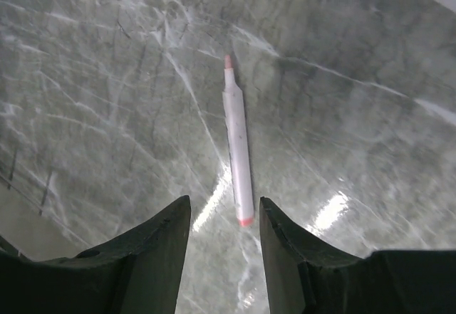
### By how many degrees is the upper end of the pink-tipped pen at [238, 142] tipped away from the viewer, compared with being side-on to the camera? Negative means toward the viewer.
-13

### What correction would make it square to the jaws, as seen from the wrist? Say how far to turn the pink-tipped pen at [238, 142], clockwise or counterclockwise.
Turn it 8° clockwise

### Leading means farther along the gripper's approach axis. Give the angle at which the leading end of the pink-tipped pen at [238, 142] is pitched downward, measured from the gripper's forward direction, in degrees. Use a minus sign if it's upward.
-57

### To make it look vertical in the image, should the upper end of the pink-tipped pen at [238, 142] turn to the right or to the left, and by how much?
Turn it 6° to the right

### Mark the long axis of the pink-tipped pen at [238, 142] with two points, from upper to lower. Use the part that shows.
[228, 55] and [247, 225]

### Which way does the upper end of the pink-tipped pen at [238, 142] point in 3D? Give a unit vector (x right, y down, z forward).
[-0.12, -0.96, -0.25]

